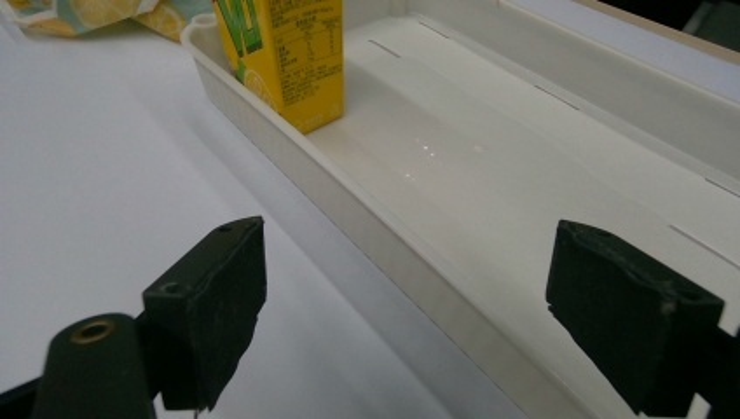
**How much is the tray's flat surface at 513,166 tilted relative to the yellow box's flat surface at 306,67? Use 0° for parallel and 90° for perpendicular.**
87°

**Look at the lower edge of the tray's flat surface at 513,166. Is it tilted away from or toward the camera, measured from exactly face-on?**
toward the camera

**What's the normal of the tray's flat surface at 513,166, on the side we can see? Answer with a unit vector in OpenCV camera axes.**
[0.07, -0.62, -0.78]

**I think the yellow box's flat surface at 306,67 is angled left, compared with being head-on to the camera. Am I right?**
no

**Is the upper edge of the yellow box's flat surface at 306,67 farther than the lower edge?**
no

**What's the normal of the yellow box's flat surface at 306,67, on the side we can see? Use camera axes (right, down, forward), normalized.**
[0.62, 0.61, -0.49]

